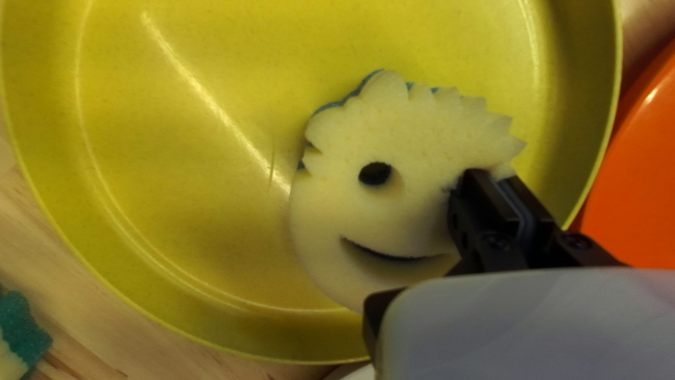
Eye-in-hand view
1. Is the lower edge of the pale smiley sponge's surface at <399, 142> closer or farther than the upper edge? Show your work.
Normal (right, down, forward): x=-0.07, y=0.35, z=-0.94
Result: Farther.
